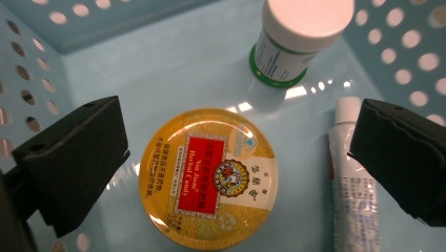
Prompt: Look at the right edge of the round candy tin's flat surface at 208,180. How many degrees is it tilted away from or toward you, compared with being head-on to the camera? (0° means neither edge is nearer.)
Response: 3° toward.

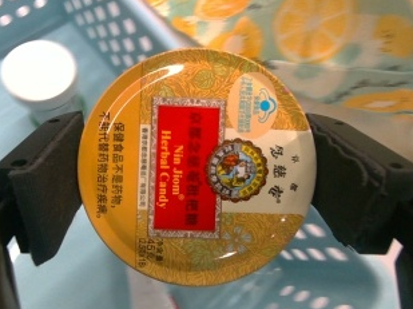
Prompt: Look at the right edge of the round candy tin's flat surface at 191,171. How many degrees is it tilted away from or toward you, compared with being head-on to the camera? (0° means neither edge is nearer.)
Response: 4° away.

